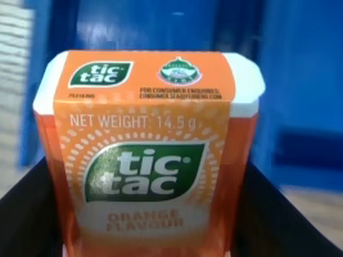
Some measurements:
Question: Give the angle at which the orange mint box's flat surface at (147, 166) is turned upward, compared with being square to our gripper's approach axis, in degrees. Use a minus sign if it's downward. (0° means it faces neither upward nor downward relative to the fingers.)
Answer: 0

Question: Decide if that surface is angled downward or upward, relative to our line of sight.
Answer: down

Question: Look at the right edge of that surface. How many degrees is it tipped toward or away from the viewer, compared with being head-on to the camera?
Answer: 1 degree away

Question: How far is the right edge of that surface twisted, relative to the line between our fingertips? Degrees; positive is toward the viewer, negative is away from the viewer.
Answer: -3

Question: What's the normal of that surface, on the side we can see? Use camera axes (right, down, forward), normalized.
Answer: [0.06, 0.65, -0.76]

